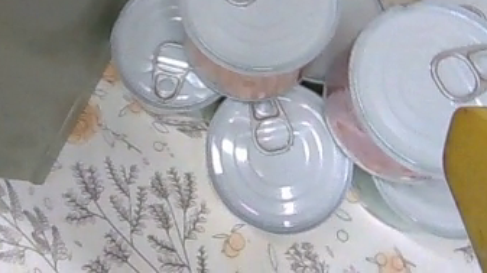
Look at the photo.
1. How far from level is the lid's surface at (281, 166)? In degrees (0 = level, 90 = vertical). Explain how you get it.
Normal (right, down, forward): x=0.03, y=-0.11, z=-0.99
Up: x=0.06, y=-0.10, z=-0.99
Result: 2 deg.
